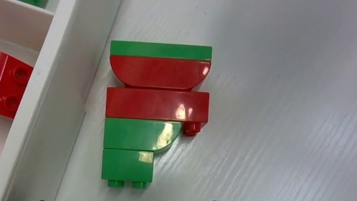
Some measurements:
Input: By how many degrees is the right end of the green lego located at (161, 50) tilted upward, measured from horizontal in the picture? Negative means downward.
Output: -4
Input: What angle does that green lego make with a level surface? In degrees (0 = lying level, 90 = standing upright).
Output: 1°
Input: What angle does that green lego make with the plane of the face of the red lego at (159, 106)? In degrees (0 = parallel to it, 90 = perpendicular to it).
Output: 0°
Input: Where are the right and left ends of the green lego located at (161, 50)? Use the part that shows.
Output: (212, 53) and (110, 47)
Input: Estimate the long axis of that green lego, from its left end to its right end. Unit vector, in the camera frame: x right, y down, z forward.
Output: [0.99, 0.08, 0.09]
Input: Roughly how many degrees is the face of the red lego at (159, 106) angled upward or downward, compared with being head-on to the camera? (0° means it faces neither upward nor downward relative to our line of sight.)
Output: 15° up
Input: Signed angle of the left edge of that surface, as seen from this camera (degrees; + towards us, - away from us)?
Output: 3
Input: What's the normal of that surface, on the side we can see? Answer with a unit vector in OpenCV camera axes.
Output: [0.11, -0.28, -0.95]
